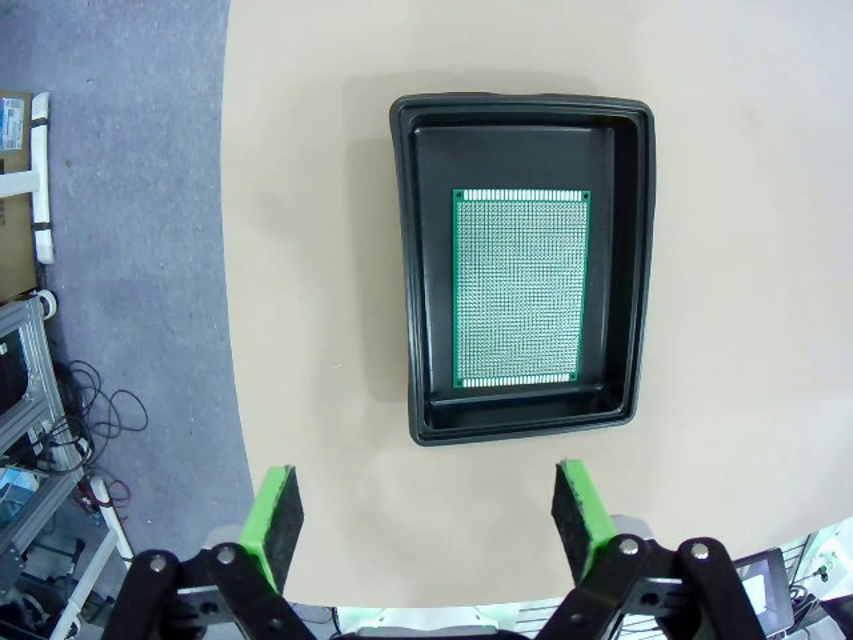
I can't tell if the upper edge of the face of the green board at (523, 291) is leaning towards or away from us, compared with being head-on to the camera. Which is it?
towards
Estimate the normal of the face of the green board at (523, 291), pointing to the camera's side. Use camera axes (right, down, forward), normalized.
[0.05, 0.33, -0.94]
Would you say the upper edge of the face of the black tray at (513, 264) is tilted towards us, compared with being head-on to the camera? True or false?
true
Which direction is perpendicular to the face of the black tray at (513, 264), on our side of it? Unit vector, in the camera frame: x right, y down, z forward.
[0.06, 0.33, -0.94]
